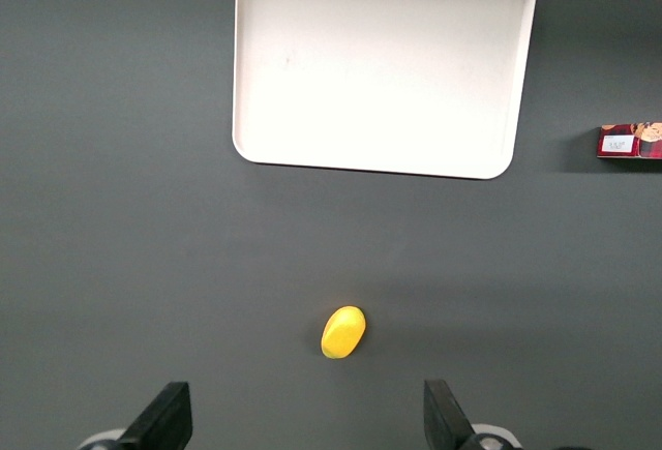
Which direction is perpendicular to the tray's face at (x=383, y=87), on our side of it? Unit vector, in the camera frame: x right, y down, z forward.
[-0.04, 0.14, -0.99]
